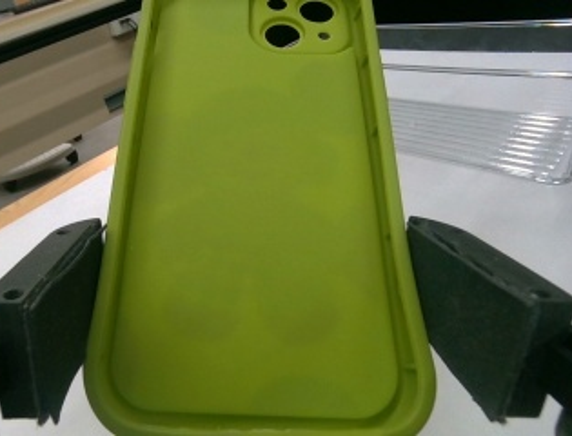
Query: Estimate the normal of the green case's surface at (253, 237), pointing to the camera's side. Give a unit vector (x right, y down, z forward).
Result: [0.17, -0.38, -0.91]
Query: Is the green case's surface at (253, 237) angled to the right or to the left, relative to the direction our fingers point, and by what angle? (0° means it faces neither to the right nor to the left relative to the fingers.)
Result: 0°
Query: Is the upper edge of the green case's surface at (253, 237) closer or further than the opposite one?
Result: further
